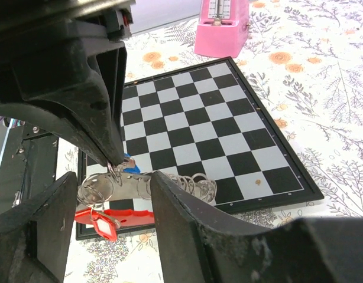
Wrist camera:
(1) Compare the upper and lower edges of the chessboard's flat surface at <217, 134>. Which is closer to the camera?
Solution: lower
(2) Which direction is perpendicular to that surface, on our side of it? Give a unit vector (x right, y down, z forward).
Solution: [-0.06, -0.62, -0.78]
